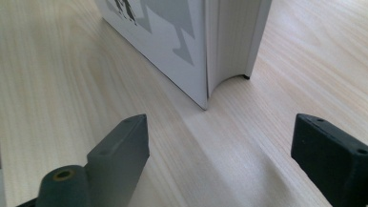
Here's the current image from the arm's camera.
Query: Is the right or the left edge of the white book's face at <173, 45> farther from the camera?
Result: left
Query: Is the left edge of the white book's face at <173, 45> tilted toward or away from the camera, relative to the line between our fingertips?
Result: away
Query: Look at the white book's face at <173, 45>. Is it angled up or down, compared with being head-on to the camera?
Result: down
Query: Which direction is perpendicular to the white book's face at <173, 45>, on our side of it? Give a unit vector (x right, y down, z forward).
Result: [-0.75, 0.56, -0.34]
